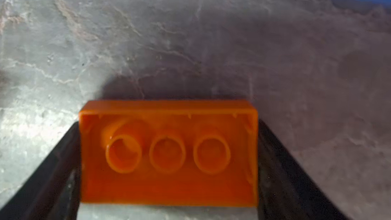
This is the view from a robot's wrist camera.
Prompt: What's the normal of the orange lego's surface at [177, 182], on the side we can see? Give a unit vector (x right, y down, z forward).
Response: [0.09, 0.33, -0.94]

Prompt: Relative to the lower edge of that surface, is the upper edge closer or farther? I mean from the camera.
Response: closer

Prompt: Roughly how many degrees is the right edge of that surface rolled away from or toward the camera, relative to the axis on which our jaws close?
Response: 3° toward the camera

